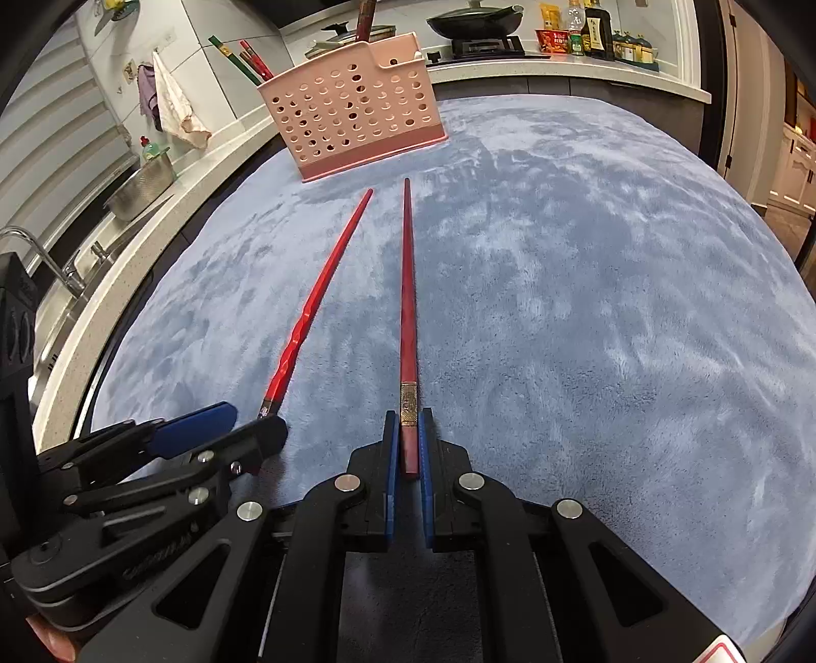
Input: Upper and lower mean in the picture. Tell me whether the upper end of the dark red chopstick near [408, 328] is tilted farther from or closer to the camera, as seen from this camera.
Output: Farther.
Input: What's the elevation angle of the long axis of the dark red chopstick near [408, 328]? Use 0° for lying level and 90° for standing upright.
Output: 3°.
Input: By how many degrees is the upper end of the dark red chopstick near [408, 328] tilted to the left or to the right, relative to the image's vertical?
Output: 0°.
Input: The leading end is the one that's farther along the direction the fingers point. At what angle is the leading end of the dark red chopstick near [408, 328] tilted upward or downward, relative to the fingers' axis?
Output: Up by 37°.
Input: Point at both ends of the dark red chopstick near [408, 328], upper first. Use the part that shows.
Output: [407, 178] and [409, 477]
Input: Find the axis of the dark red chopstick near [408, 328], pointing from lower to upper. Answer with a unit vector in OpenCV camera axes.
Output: x=0.00, y=-0.77, z=0.64
